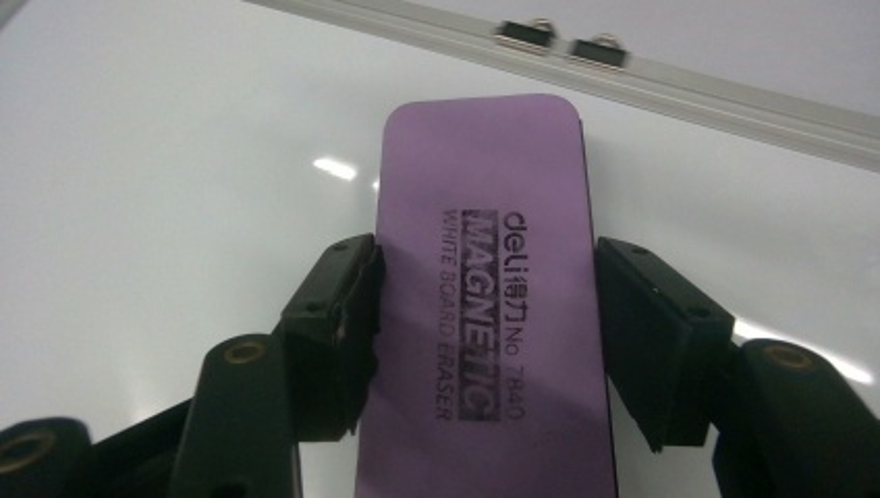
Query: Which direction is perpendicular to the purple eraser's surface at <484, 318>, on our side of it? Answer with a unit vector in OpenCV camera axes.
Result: [-0.10, -0.30, -0.95]
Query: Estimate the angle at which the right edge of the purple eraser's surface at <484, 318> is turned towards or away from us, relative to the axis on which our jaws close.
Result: 6 deg towards
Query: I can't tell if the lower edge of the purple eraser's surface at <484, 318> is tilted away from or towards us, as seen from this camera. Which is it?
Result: towards
